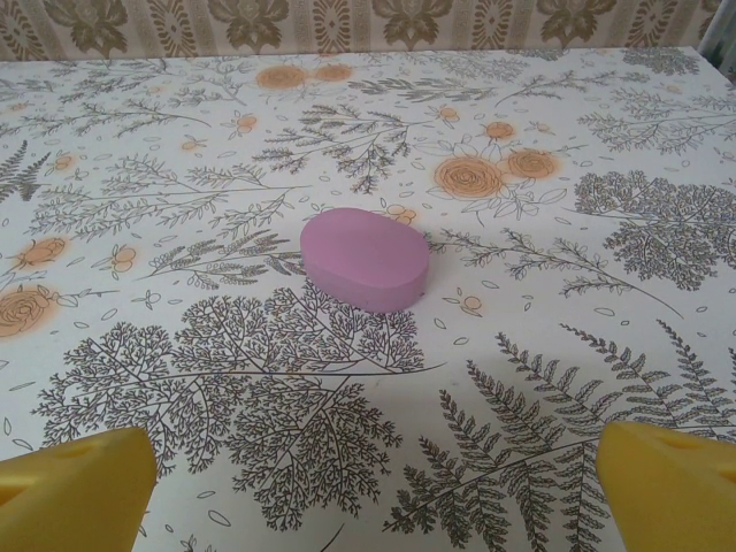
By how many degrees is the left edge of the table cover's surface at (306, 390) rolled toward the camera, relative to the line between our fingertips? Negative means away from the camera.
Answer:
0
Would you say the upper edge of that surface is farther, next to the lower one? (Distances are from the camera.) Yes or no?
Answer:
Yes.
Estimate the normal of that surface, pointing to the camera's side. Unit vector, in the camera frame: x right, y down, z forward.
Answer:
[-0.02, -0.65, -0.76]
